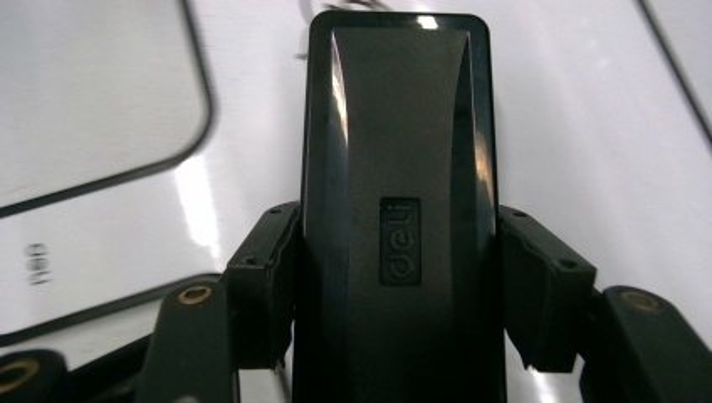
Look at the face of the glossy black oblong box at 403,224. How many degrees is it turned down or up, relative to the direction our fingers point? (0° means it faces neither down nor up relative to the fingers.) 28° up
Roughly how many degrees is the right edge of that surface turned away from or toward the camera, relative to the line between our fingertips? 1° toward the camera
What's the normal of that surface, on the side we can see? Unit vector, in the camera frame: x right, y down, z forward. [-0.02, -0.17, -0.99]
